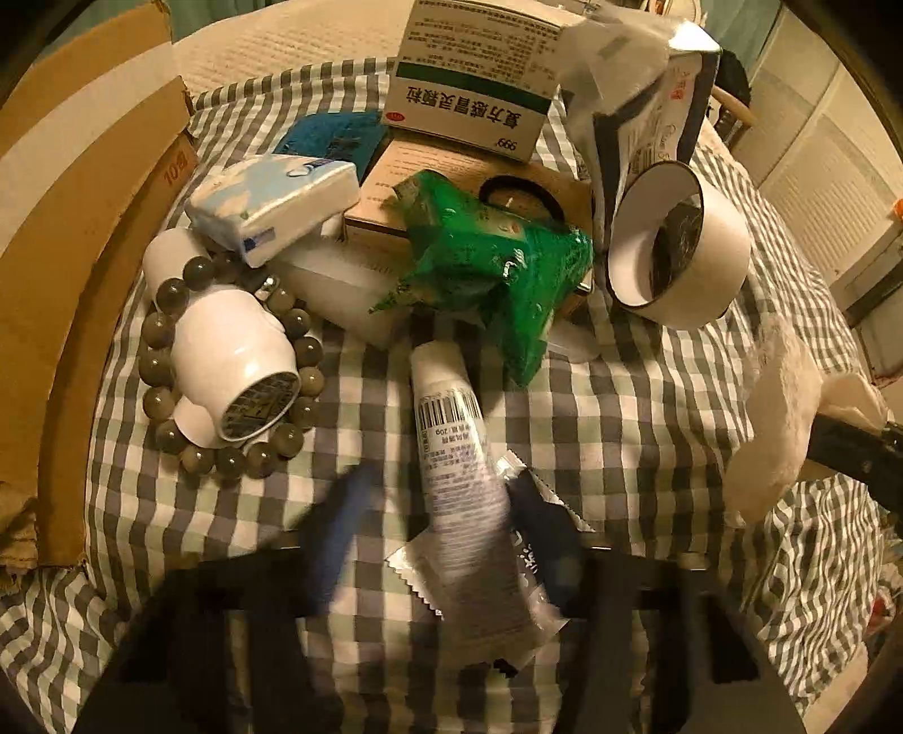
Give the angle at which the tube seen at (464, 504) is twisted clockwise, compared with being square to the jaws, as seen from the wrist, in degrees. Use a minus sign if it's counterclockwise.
-13
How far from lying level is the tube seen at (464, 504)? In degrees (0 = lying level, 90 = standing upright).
5 degrees.
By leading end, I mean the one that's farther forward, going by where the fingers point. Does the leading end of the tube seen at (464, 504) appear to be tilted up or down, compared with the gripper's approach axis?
Up.
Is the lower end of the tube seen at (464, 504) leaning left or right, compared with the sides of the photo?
Right.
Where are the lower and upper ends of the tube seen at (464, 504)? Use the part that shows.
(495, 664) and (432, 341)
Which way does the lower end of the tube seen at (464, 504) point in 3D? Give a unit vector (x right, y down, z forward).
(0.20, 0.94, -0.27)
